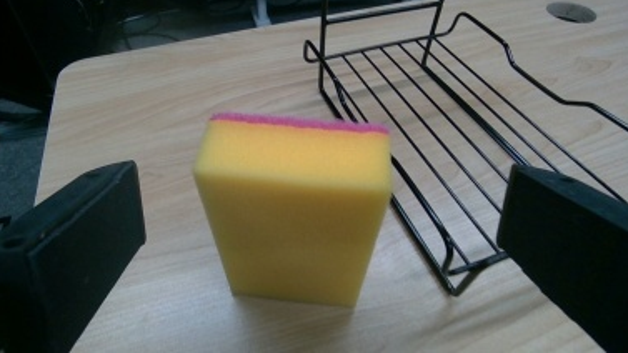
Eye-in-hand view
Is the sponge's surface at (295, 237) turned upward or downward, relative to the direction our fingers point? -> down
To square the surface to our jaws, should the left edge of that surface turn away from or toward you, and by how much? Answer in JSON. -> {"turn": "toward", "degrees": 8}
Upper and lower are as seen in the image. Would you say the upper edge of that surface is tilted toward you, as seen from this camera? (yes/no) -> yes
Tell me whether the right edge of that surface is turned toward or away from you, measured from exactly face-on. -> toward
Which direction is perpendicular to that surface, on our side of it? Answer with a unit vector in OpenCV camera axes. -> (-0.08, 0.77, -0.63)
